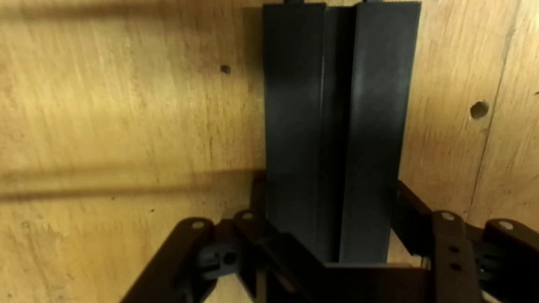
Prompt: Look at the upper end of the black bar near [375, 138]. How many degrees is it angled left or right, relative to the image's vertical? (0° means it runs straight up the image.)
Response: 6 degrees right

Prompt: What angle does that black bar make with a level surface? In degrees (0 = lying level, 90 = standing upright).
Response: 1 degree

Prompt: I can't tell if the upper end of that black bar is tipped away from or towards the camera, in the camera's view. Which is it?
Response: Towards the camera

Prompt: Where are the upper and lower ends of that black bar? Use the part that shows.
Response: [389, 1] and [361, 265]

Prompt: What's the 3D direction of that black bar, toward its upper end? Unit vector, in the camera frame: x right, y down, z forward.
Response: (-0.02, -0.93, -0.36)

